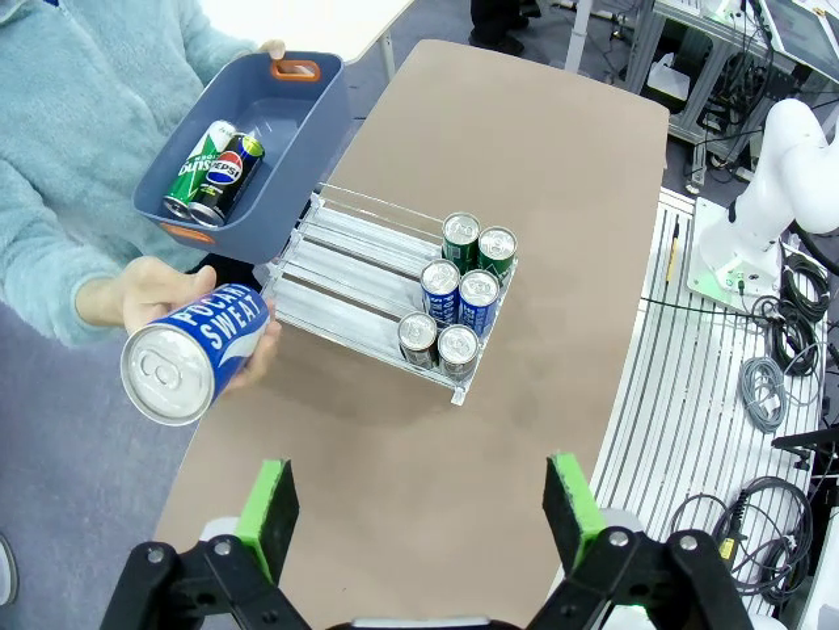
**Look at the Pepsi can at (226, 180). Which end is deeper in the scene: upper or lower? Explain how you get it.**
Ends: lower (201, 224); upper (253, 137)
Axis, upper to lower (right, down, forward): (-0.33, 0.89, -0.31)
Result: Upper.

